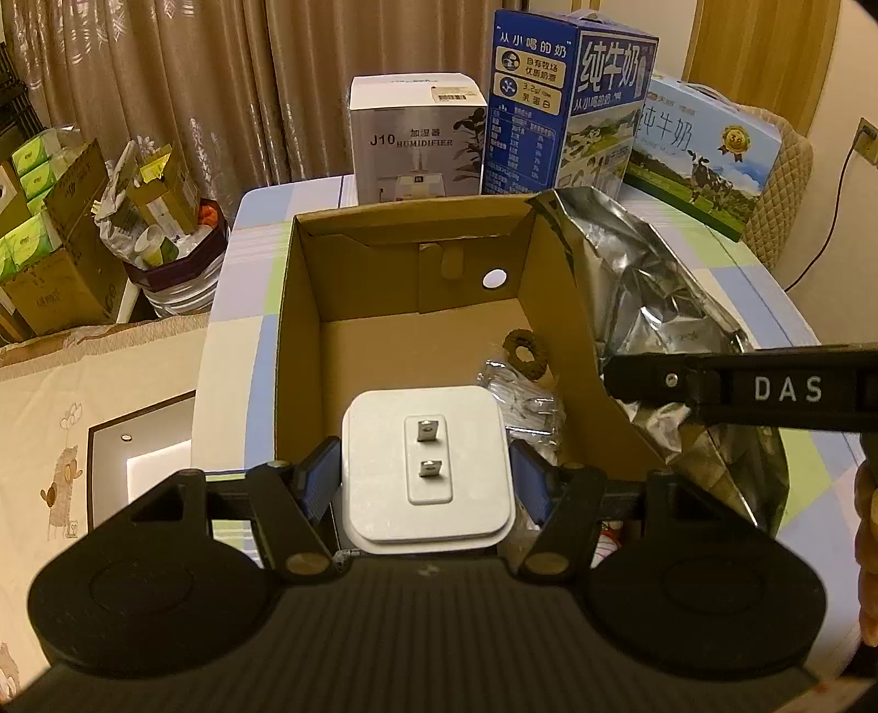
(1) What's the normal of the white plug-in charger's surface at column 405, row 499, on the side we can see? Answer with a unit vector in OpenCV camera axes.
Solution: [0.05, -0.57, -0.82]
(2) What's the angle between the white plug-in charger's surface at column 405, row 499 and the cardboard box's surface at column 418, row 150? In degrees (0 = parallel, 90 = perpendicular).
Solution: 88 degrees
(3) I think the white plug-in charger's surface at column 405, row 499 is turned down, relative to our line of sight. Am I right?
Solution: no
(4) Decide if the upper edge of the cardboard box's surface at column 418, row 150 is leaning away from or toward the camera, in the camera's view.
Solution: toward the camera
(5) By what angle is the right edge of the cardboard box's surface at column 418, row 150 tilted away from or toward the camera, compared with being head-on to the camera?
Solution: 6 degrees away from the camera
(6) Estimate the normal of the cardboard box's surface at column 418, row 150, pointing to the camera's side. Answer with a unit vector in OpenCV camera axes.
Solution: [0.14, 0.79, -0.59]
